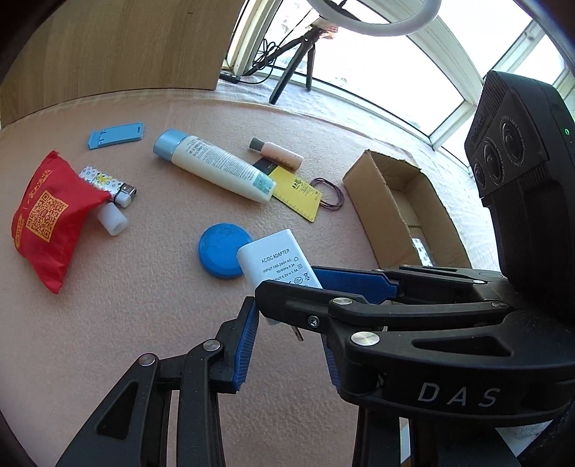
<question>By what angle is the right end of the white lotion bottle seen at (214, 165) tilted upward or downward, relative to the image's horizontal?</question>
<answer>down by 26 deg</answer>
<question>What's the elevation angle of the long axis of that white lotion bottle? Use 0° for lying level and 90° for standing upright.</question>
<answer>3 deg</answer>
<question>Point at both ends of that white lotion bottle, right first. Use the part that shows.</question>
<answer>(272, 194) and (157, 138)</answer>
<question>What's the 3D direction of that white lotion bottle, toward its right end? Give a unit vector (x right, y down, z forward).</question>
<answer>x=0.87, y=0.45, z=0.21</answer>
